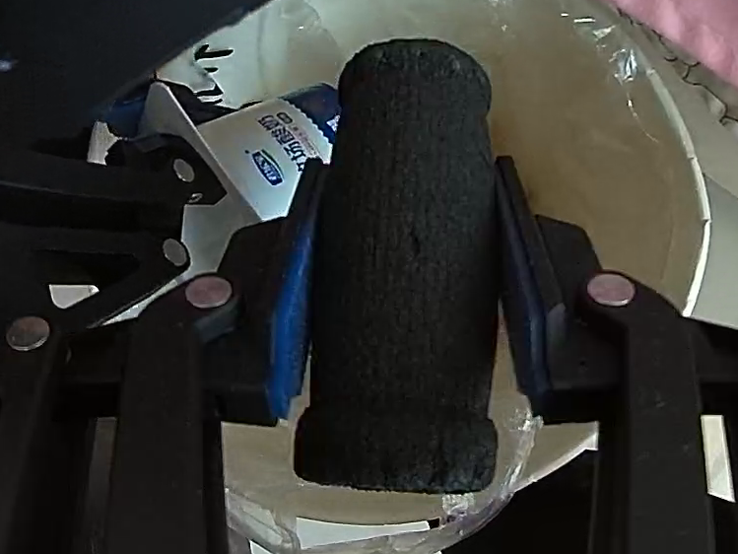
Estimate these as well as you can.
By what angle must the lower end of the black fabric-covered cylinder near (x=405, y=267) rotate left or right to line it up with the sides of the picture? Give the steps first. Ends: lower (x=391, y=490); upper (x=418, y=40)
Result: Turn it 3 degrees right
